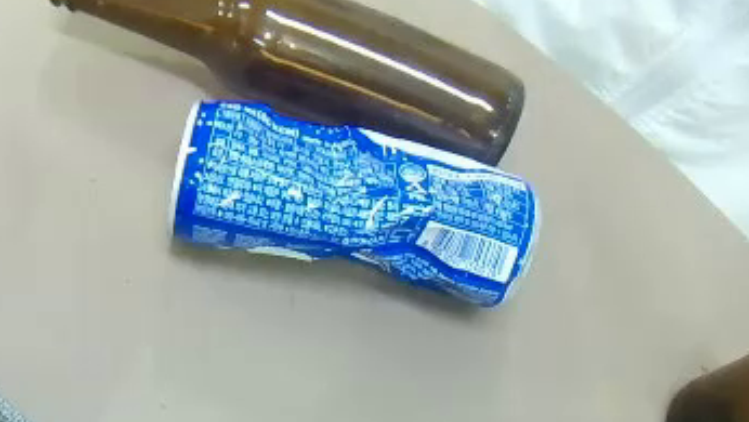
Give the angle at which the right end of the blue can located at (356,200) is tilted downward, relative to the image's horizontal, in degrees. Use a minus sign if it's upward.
14
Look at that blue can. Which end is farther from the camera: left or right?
The right end.
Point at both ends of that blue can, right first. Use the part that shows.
(530,250) and (179,160)
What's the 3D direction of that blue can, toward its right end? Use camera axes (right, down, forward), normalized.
[0.95, 0.24, 0.21]
